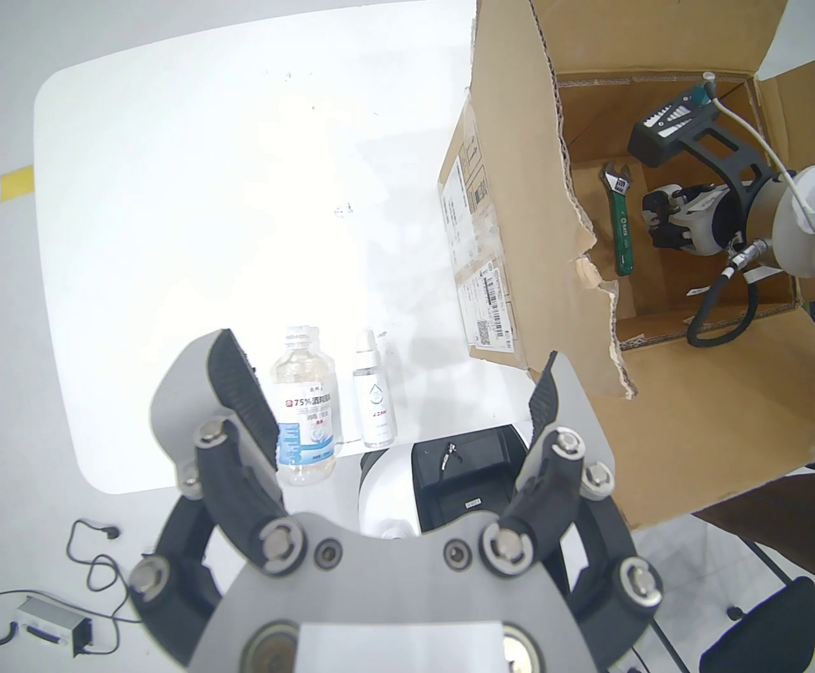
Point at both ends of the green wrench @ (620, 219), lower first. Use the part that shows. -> (625, 275) and (613, 160)
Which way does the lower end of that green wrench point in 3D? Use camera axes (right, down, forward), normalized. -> (0.22, 0.95, 0.21)
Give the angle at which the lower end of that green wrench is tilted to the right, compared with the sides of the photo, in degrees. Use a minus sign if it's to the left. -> 6
